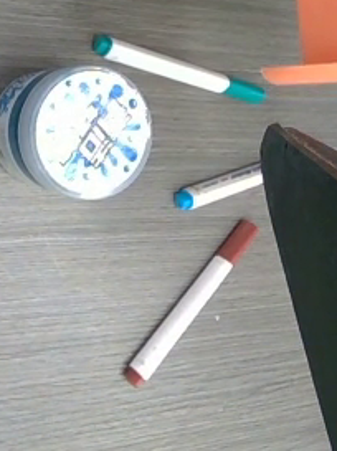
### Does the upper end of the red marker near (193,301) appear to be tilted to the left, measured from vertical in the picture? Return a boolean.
False

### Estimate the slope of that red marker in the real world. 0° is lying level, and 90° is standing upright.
1 degree.

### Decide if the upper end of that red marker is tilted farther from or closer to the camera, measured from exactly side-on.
Farther.

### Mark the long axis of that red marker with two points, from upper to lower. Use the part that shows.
(252,223) and (130,382)

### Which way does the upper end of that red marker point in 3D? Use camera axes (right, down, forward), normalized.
[0.63, -0.74, 0.24]

